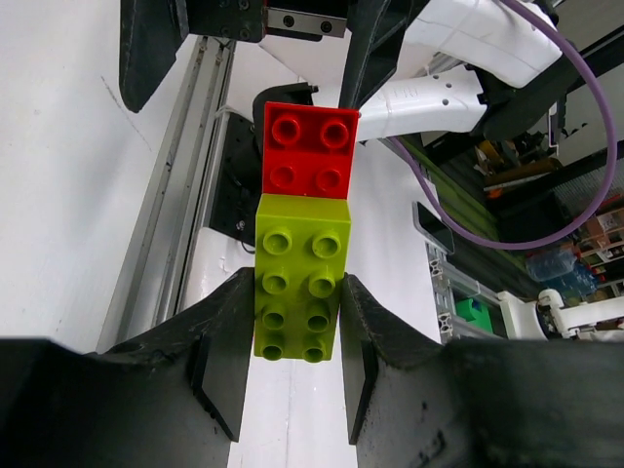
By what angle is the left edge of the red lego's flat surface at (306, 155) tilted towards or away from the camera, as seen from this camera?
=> 3 deg away
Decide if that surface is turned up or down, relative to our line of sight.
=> down
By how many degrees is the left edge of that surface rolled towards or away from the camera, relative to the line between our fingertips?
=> 2 deg away
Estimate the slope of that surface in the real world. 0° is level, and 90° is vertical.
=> 66 deg
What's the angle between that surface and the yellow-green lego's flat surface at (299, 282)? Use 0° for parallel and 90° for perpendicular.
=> 2 deg
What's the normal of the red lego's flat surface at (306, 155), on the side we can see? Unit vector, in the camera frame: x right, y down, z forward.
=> [-0.04, 0.37, -0.93]
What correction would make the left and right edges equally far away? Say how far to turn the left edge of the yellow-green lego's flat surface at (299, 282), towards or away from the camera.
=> turn it 3 deg towards the camera
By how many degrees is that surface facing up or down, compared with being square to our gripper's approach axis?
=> 29 deg up
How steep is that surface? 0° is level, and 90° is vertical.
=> 65 deg
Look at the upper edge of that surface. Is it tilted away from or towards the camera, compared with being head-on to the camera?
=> towards
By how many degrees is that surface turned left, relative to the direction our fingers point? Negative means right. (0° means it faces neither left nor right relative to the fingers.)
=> 1
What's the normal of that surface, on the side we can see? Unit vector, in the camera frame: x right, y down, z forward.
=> [-0.02, 0.35, -0.93]
